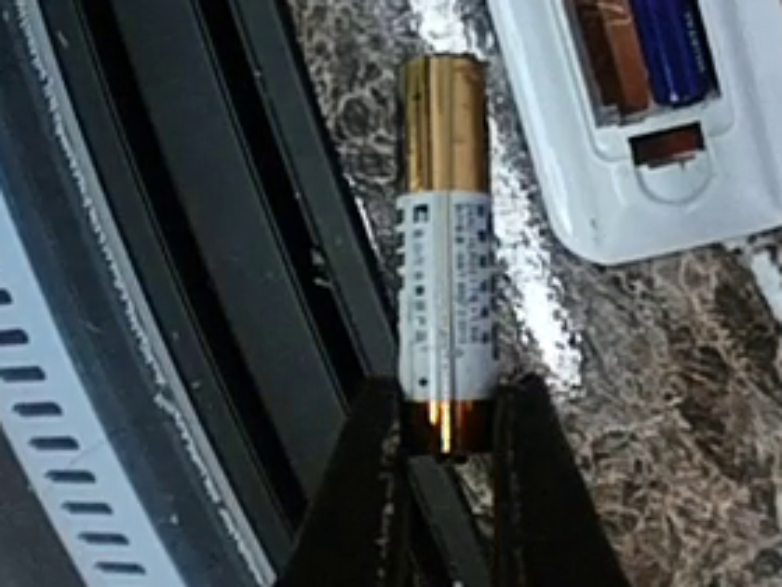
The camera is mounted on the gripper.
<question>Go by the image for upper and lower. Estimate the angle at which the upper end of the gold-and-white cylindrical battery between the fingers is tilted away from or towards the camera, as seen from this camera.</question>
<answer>4 degrees away</answer>
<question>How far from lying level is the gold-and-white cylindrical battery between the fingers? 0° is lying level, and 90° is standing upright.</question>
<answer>28 degrees</answer>
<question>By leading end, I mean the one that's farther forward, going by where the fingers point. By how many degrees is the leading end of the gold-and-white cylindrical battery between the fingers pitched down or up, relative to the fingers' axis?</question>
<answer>41 degrees up</answer>
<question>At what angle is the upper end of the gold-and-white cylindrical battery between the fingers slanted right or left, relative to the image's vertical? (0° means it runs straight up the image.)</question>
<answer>1 degree left</answer>
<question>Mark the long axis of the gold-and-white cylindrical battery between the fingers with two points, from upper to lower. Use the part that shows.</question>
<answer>column 446, row 54 and column 452, row 459</answer>
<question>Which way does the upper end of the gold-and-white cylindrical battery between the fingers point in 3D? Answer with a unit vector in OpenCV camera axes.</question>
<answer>[0.00, -1.00, 0.03]</answer>
